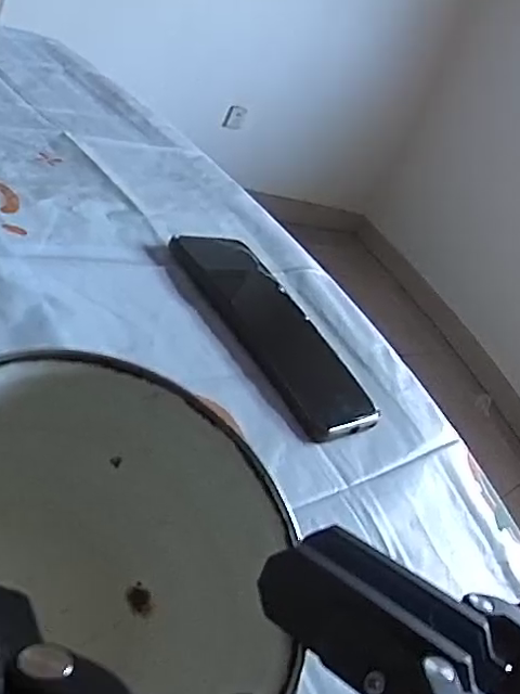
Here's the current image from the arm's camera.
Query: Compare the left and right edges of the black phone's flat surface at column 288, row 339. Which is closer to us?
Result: Left
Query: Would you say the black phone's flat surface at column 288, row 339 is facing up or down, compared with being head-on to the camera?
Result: Up
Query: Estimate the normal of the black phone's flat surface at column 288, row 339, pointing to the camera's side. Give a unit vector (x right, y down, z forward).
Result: [0.54, -0.69, -0.48]
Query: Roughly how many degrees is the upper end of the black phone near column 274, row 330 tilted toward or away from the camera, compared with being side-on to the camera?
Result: 23° away
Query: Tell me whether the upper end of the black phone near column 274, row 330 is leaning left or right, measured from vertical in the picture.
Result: Left
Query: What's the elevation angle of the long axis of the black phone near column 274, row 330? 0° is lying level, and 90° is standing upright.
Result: 2°
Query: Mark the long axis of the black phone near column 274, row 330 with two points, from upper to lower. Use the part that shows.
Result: column 184, row 225 and column 356, row 440
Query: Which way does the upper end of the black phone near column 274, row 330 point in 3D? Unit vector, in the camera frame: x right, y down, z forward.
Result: [-0.59, -0.72, 0.38]
